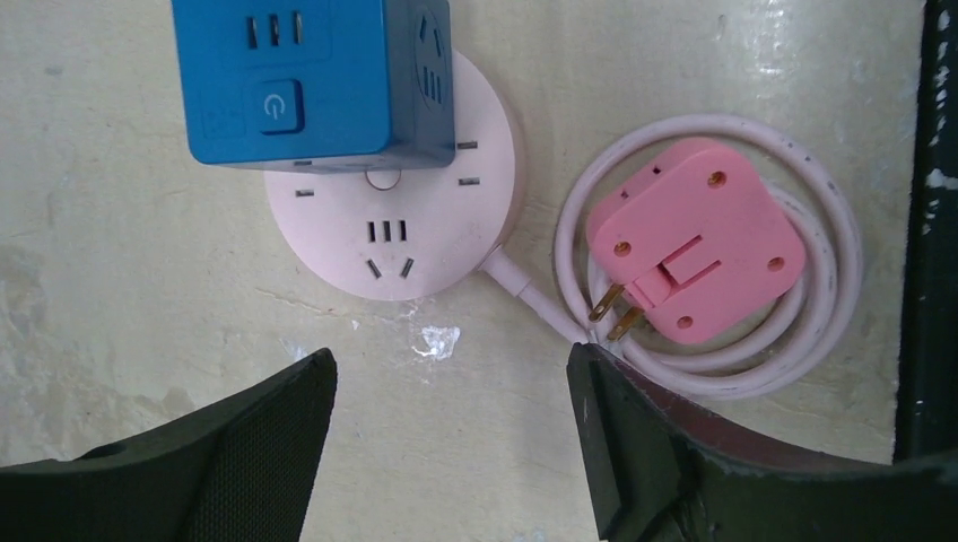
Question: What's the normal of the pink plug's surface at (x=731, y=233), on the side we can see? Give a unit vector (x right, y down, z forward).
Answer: (-0.06, 0.46, -0.89)

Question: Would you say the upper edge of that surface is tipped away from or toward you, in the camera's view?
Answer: toward

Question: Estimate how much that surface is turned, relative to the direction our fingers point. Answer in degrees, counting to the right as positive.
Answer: -3

